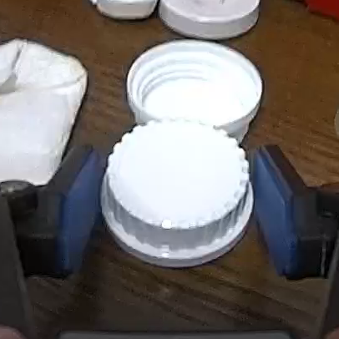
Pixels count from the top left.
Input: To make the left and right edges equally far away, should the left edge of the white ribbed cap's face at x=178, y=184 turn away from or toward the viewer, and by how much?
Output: Turn it toward the viewer by 2 degrees.
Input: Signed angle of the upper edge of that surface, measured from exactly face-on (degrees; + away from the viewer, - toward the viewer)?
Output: 36
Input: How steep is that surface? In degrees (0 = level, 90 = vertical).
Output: 6 degrees.
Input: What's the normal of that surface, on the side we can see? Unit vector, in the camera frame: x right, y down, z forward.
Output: x=-0.04, y=-0.60, z=-0.80
